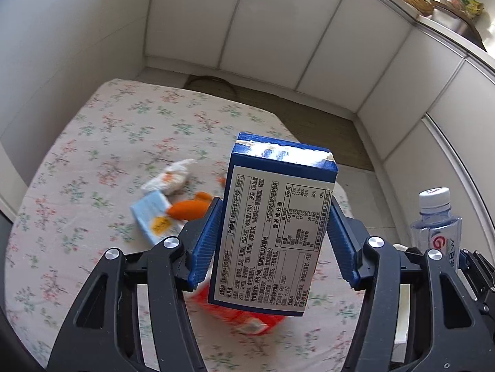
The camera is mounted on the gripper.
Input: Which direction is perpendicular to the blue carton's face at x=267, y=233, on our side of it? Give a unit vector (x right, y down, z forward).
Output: x=-0.03, y=0.06, z=-1.00
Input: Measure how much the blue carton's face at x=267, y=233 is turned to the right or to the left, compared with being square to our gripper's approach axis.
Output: 5° right
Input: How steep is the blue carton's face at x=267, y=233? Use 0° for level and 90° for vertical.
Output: 38°
